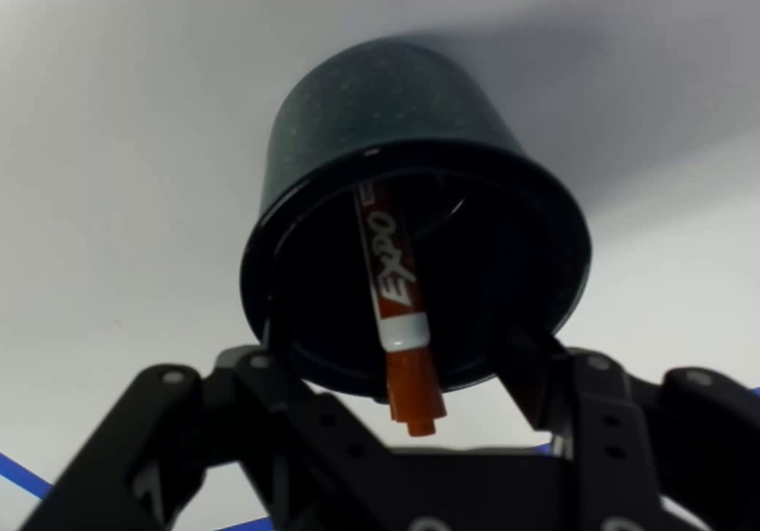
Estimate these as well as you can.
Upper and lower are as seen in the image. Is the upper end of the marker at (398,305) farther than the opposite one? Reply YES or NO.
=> YES
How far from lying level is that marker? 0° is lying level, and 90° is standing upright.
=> 58°
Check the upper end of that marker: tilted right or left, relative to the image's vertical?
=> left
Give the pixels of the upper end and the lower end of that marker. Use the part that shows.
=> (375,181) and (422,435)
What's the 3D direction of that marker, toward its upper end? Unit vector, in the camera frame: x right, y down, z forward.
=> x=-0.17, y=-0.94, z=0.29
